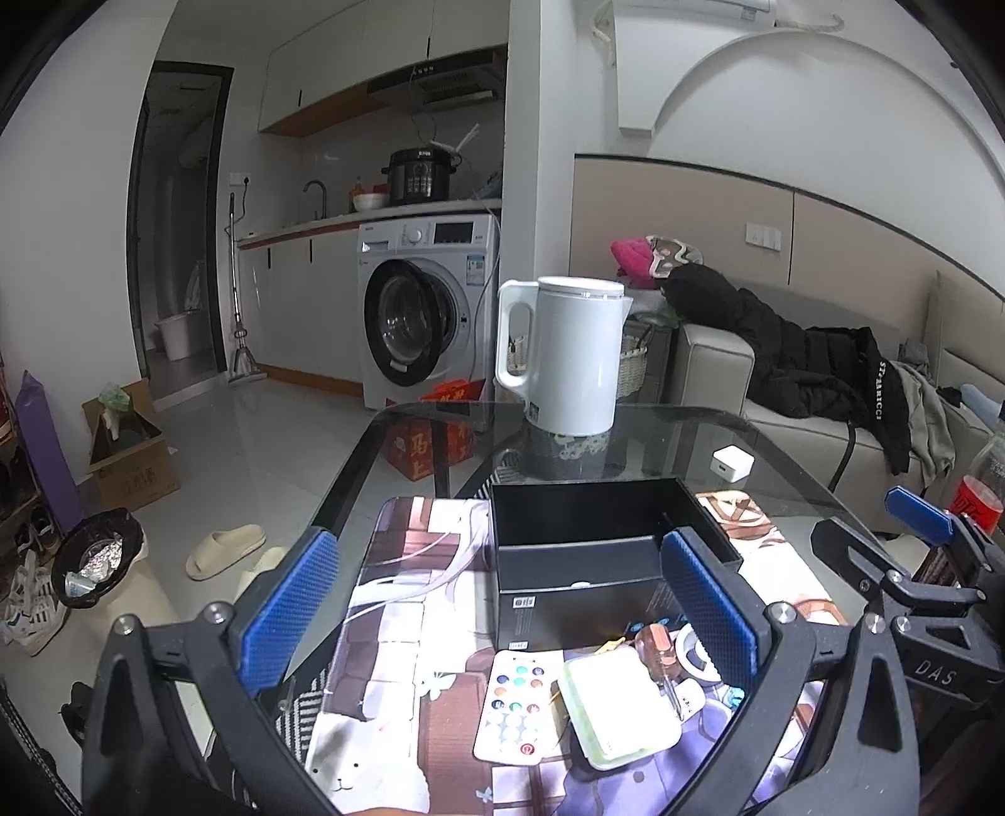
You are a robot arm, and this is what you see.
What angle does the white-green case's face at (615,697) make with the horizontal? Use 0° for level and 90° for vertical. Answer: 4 deg
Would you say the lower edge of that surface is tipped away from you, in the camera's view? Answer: nope
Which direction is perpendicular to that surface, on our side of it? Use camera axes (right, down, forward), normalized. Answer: (0.01, -0.95, -0.30)
